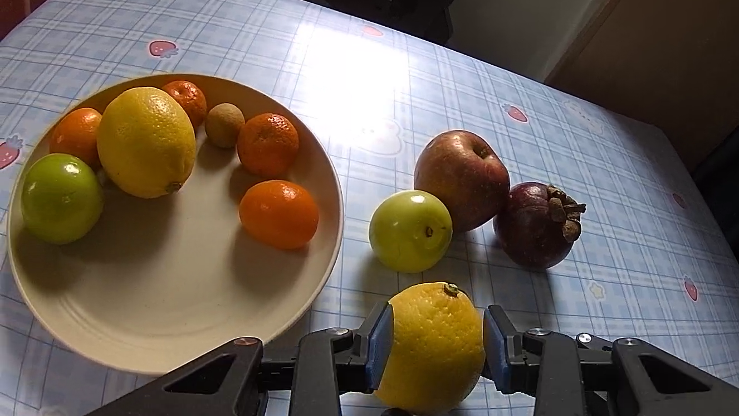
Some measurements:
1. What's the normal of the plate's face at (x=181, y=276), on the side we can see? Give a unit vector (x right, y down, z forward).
[0.31, -0.59, -0.75]
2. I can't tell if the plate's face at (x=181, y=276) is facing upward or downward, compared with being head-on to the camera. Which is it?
up
